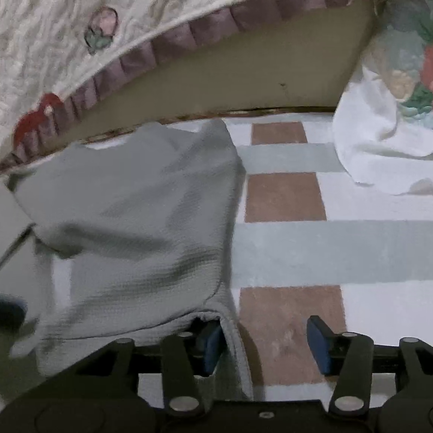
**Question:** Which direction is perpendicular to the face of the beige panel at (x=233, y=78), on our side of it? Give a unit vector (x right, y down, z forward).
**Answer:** (-0.10, 0.75, -0.66)

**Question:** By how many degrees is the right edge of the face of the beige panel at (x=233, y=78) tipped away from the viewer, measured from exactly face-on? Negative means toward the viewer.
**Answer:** -5

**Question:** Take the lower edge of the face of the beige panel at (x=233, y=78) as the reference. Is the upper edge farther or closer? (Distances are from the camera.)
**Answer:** closer

